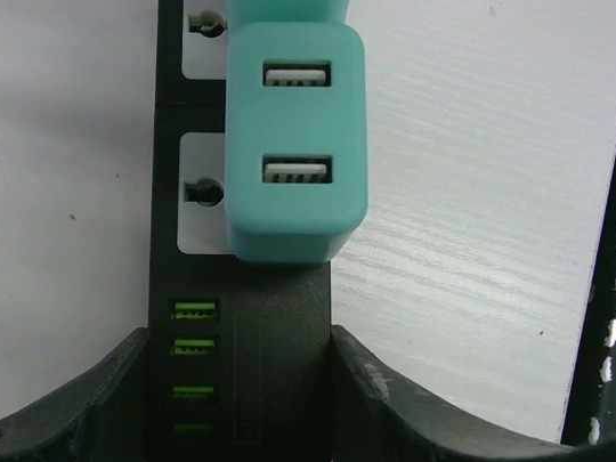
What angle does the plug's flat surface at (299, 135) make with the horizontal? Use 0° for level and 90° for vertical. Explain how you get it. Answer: Normal (right, down, forward): [0.06, -0.20, -0.98]
Up: [0.12, -0.20, -0.97]
Result: 3°.
